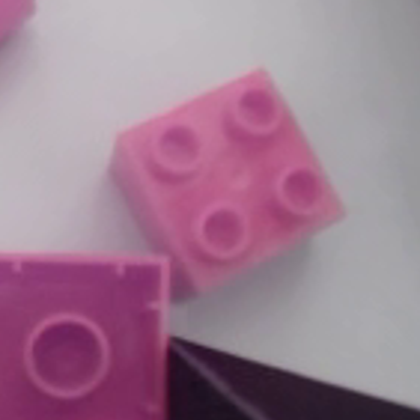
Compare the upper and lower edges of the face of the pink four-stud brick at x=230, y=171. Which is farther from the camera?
upper
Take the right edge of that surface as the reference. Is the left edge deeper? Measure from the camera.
no
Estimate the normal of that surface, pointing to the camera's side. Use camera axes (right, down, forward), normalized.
(0.21, -0.17, -0.96)
